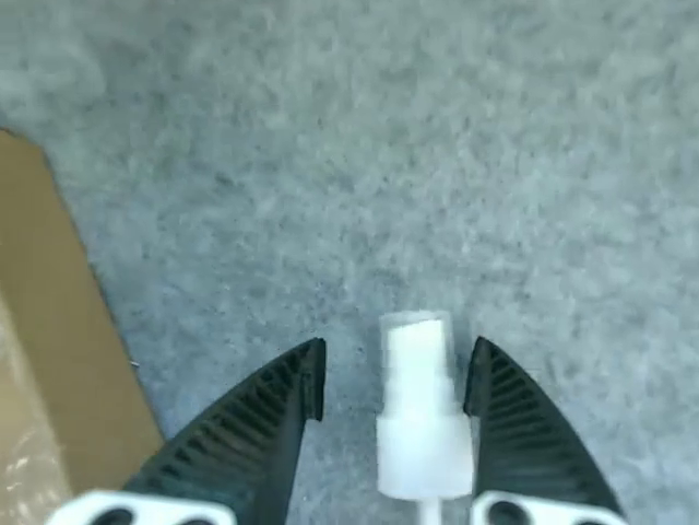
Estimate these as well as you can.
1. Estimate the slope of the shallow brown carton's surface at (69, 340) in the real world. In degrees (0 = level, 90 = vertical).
83°
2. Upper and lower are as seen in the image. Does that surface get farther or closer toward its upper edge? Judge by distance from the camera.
farther
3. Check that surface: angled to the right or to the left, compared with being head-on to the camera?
right
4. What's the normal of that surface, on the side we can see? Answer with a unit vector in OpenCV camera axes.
[0.86, -0.51, -0.07]
